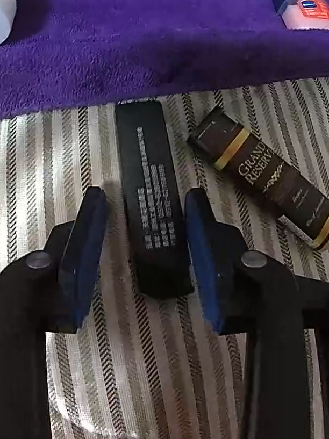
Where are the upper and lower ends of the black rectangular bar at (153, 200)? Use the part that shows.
(141, 100) and (166, 299)
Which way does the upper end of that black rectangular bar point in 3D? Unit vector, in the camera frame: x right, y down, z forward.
(-0.13, -0.98, 0.11)
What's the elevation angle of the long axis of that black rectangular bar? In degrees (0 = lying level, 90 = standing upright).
2 degrees
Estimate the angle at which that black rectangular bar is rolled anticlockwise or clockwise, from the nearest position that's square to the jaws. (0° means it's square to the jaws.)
anticlockwise by 9 degrees
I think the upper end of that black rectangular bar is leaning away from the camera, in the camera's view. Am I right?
yes
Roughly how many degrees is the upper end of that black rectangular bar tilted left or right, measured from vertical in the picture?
left by 7 degrees
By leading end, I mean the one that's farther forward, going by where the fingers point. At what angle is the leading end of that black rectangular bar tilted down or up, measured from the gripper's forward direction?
up by 49 degrees
